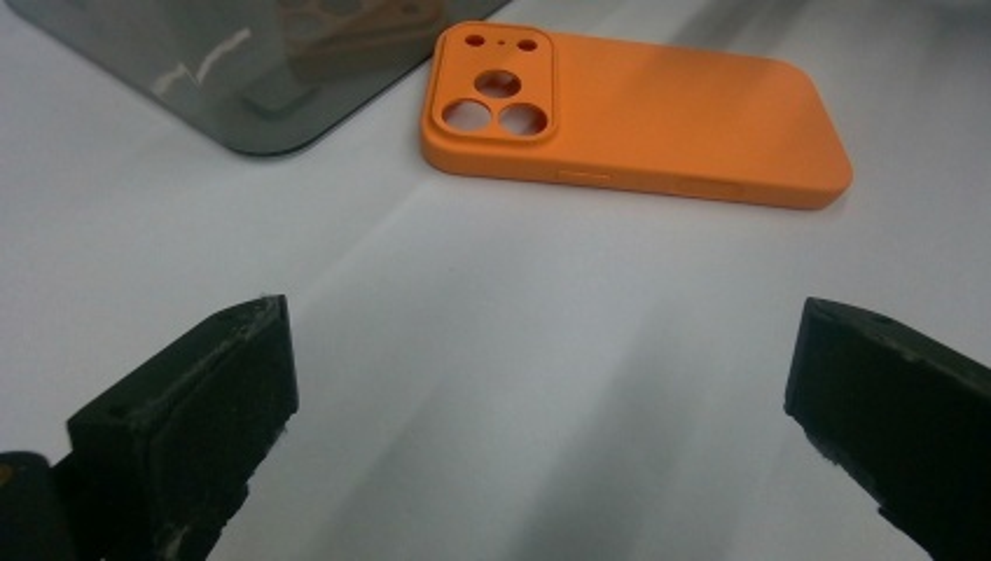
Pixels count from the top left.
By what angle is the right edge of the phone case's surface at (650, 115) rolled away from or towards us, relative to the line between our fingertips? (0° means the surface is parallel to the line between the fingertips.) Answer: 6° away
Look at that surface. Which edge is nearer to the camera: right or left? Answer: left
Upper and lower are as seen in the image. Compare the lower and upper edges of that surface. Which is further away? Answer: upper
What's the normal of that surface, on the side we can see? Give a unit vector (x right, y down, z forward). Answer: [0.10, -0.51, -0.86]
